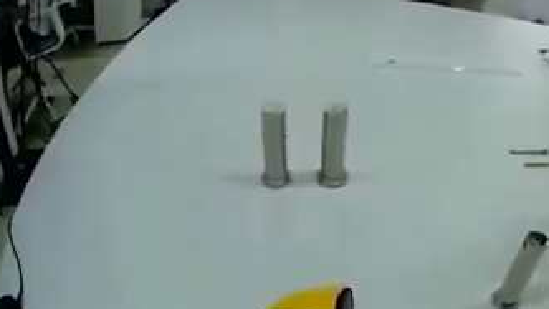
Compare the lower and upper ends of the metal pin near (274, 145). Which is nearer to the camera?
Upper.
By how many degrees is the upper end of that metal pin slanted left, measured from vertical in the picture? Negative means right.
2
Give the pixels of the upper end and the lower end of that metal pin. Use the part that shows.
(273, 103) and (276, 187)
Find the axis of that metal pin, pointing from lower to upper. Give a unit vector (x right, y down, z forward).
(-0.04, -0.83, -0.56)
